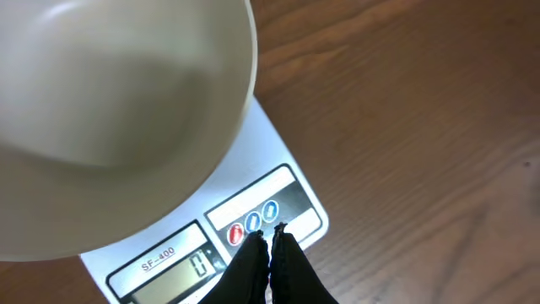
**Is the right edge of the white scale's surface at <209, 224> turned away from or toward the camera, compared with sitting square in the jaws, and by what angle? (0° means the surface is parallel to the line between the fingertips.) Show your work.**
Normal (right, down, forward): [0.17, -0.03, -0.99]
Line between the fingertips: [1.00, 0.01, -0.01]
Result: 10° away.

